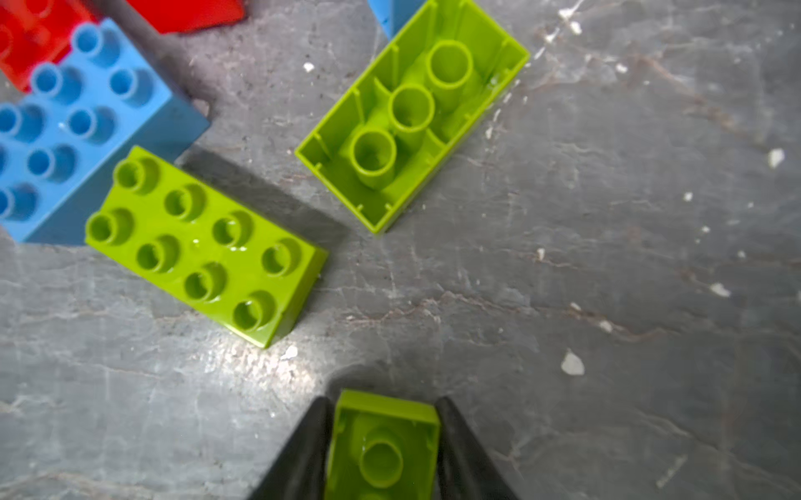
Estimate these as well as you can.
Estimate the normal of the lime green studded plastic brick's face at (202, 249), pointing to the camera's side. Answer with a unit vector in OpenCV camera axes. x=0.04, y=-0.07, z=-1.00
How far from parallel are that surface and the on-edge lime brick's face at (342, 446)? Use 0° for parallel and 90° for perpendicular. 3 deg
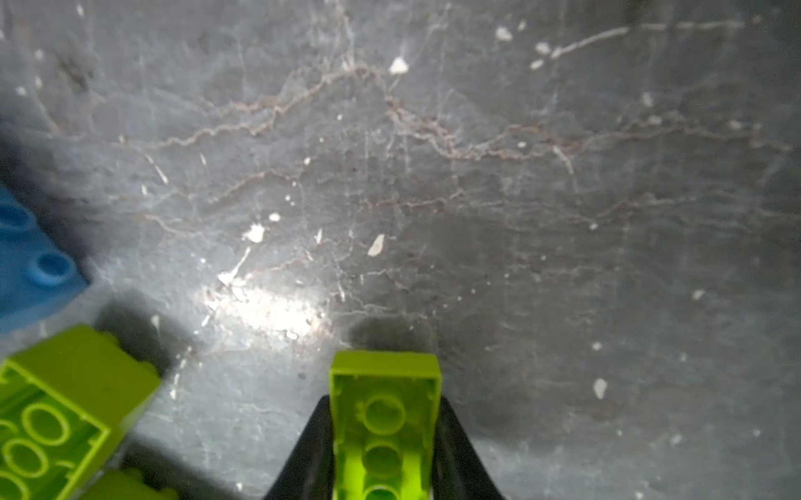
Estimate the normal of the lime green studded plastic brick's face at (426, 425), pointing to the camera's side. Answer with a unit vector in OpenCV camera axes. x=0.03, y=0.13, z=-0.99
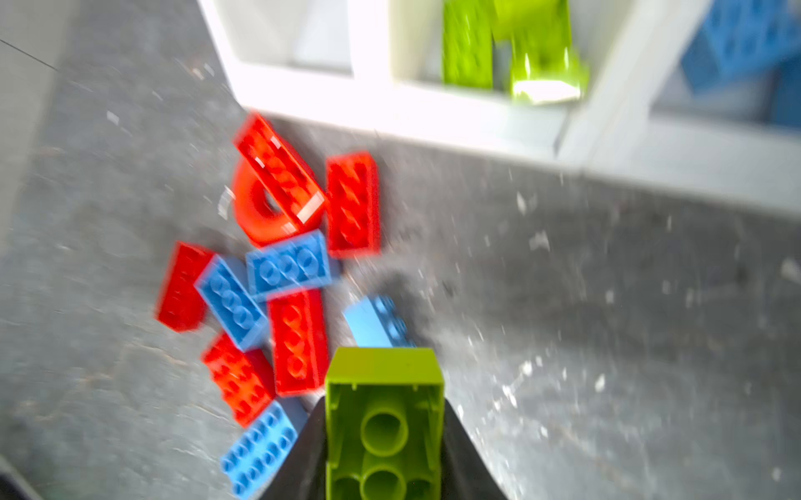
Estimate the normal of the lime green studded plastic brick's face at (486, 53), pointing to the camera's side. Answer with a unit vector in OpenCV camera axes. x=-0.26, y=-0.02, z=-0.96
